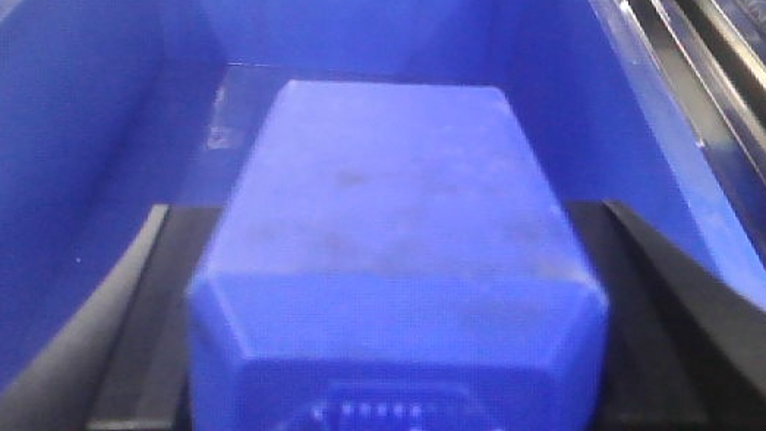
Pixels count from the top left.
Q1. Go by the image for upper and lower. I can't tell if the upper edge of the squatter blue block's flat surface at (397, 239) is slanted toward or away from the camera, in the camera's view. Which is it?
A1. Away.

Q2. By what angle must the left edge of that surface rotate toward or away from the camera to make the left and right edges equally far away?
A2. Turn it 6 degrees away from the camera.

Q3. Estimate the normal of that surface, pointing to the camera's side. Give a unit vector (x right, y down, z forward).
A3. x=0.05, y=-0.83, z=-0.55

